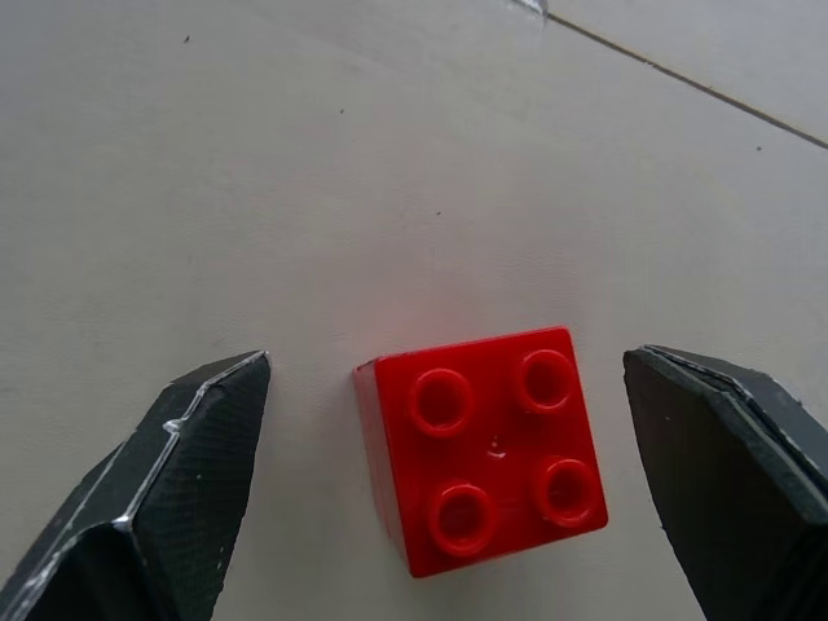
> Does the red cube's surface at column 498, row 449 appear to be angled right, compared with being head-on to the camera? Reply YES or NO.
YES
